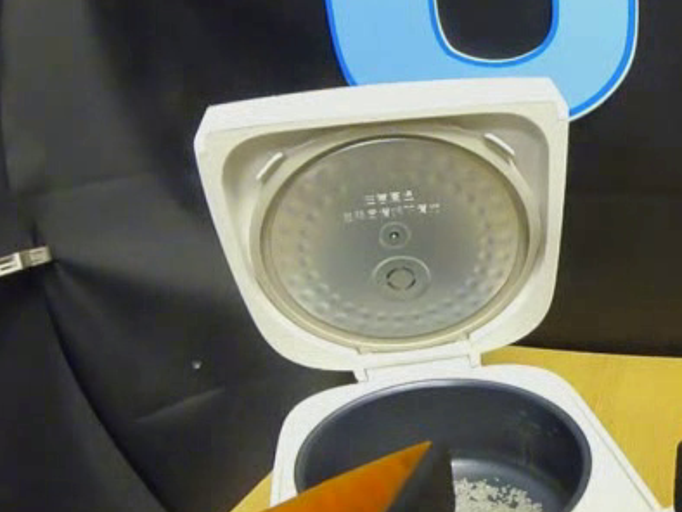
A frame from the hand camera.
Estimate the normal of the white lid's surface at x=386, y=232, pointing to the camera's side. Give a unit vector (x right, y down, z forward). x=0.03, y=0.54, z=-0.84
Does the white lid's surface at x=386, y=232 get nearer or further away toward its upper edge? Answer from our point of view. nearer
